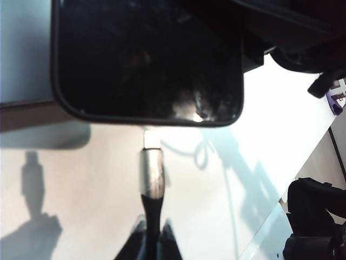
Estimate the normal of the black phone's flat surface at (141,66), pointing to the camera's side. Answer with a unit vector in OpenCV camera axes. x=0.44, y=-0.06, z=-0.90
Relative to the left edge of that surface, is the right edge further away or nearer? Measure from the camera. further away
